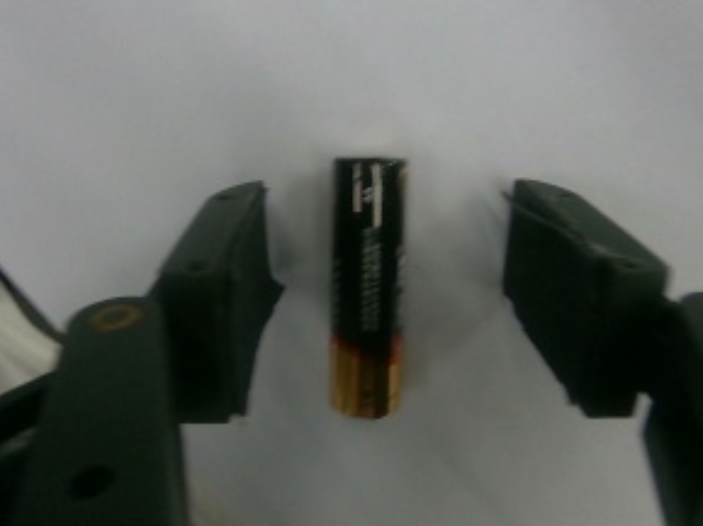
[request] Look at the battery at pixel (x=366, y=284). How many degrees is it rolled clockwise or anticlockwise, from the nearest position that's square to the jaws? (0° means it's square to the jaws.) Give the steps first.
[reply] Ends: upper (x=367, y=158); lower (x=365, y=416)
Axis, lower to upper (right, down, forward): x=0.00, y=-0.97, z=-0.23
Fingers: x=-0.01, y=-0.36, z=0.93
Result: 0 deg
